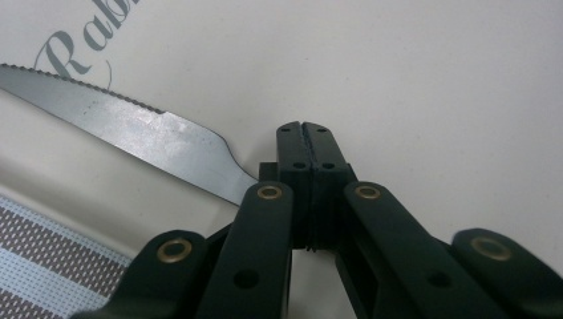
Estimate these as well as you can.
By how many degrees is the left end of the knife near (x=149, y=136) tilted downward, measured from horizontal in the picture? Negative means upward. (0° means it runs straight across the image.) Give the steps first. Ends: left (x=0, y=65); right (x=254, y=185)
Result: -25
